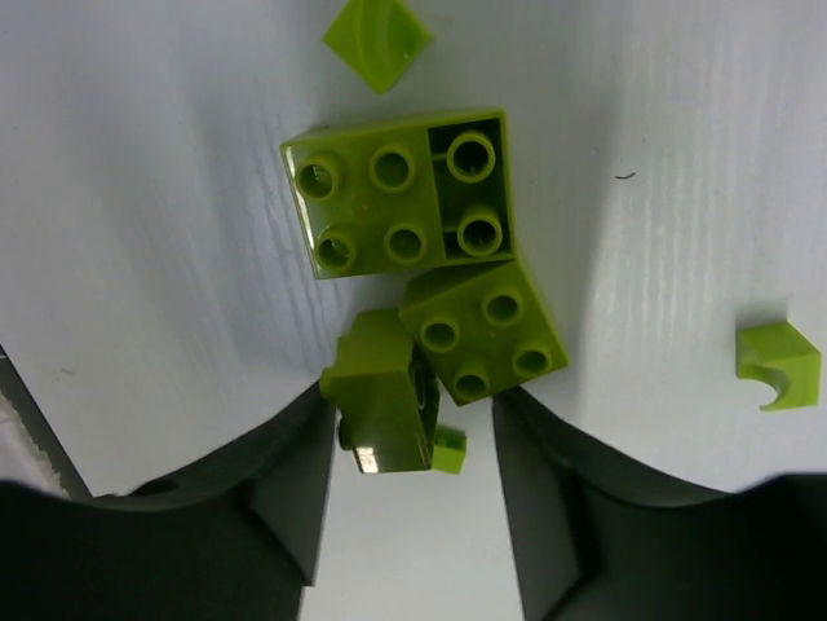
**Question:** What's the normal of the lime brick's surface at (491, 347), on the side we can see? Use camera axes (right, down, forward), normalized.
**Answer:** (-0.12, 0.42, -0.90)

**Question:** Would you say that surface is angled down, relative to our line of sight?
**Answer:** Yes

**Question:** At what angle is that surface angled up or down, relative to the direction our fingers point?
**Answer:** 24° up

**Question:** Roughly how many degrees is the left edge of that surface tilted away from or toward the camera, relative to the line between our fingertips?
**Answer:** 7° away

